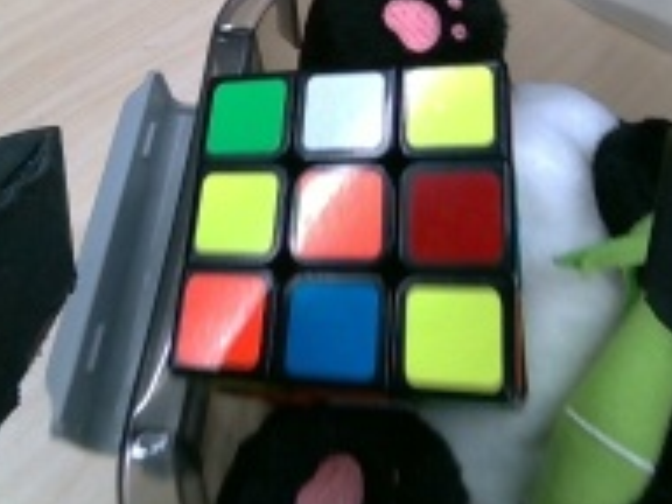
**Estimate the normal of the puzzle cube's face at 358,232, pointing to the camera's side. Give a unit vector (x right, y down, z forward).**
(-0.20, -0.31, -0.93)

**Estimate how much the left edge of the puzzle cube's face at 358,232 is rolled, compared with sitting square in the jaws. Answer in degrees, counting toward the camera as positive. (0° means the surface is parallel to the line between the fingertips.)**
-14

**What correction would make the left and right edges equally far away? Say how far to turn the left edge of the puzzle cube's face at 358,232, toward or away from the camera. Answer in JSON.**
{"turn": "toward", "degrees": 11}

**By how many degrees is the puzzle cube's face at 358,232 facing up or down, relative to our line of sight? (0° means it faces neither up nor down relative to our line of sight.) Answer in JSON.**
{"direction": "up", "degrees": 20}

